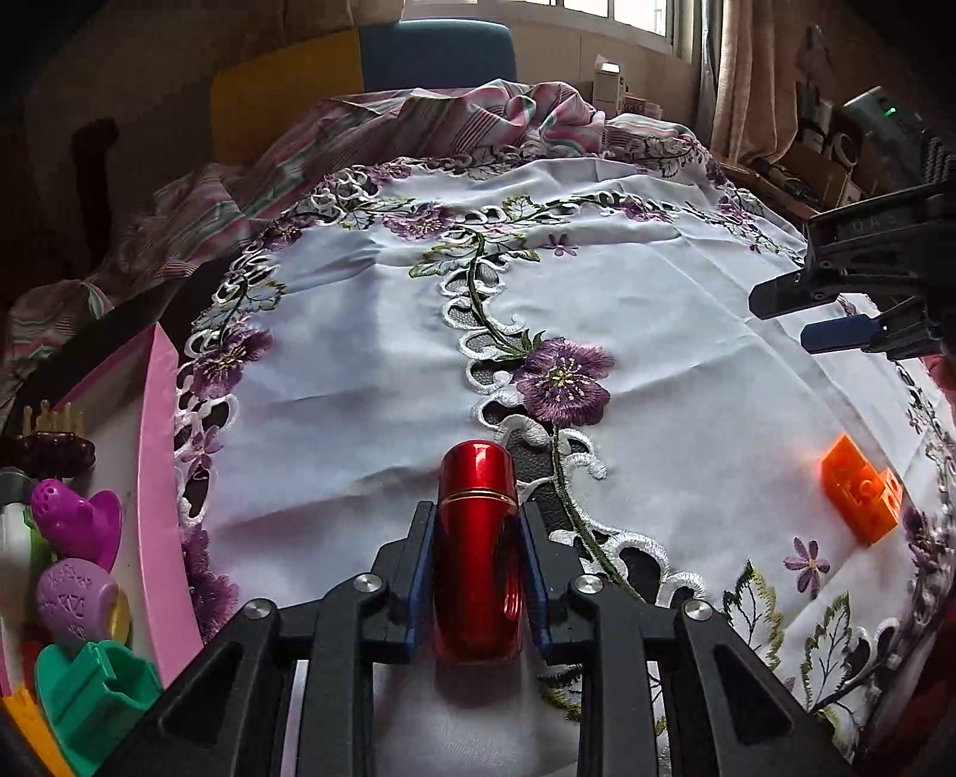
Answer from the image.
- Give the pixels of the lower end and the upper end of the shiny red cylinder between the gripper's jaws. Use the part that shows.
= (475, 664) and (476, 440)
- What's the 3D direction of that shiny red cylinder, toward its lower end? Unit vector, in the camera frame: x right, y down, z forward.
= (0.00, 0.69, -0.72)
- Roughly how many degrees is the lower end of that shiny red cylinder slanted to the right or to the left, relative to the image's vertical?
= 0 deg.
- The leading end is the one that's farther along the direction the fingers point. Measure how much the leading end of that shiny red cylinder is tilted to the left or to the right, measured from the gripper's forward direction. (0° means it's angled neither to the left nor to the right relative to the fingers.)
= To the right by 1 deg.
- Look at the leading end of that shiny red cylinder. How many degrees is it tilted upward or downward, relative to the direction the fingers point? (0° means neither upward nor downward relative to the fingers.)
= Upward by 33 deg.
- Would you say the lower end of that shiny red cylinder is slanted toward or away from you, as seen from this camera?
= Toward me.
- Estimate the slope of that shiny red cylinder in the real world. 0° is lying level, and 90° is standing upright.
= 3 deg.
